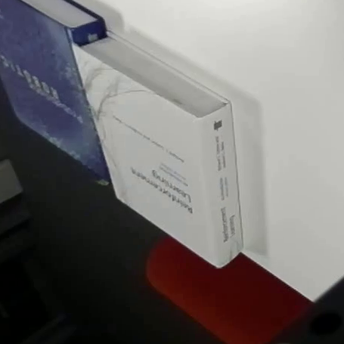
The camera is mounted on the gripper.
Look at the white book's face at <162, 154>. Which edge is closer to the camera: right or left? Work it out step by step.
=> Normal (right, down, forward): x=-0.76, y=0.51, z=-0.40
Result: The right edge
